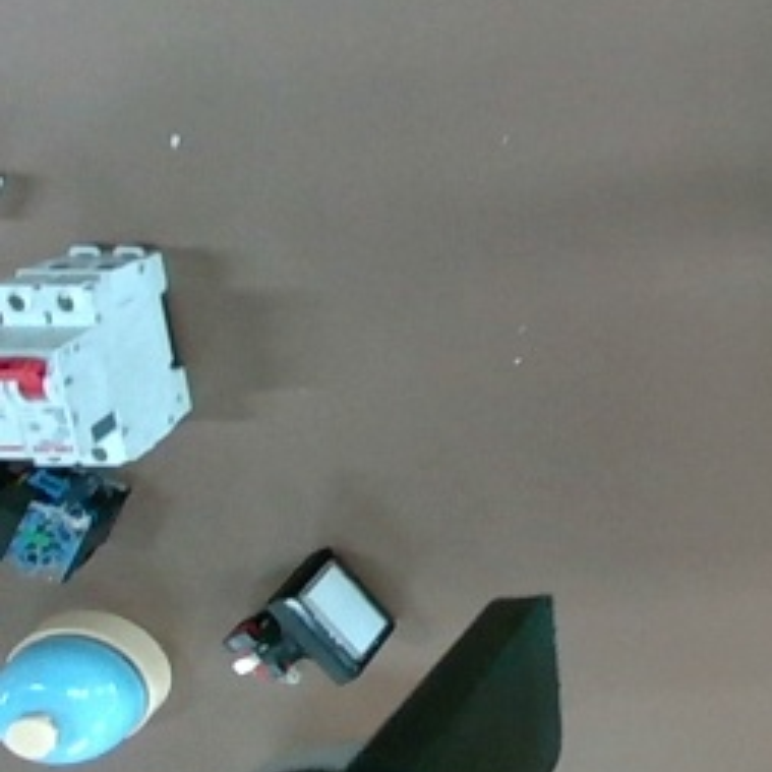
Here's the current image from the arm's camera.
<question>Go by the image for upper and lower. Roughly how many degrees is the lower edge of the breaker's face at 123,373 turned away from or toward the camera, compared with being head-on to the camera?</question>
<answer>away by 6 degrees</answer>
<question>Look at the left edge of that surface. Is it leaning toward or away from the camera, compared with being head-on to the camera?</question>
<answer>toward</answer>
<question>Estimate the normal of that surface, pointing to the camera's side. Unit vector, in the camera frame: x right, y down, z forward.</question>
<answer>[0.91, 0.05, -0.41]</answer>
